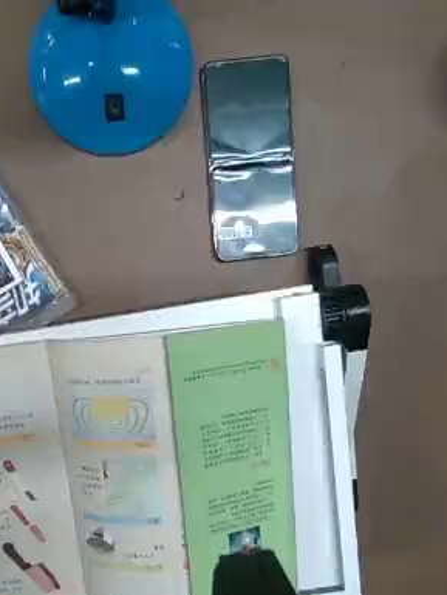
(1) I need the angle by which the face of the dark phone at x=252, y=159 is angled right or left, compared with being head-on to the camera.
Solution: 11° right
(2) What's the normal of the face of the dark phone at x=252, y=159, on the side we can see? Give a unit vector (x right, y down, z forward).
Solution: x=0.14, y=0.08, z=-0.99
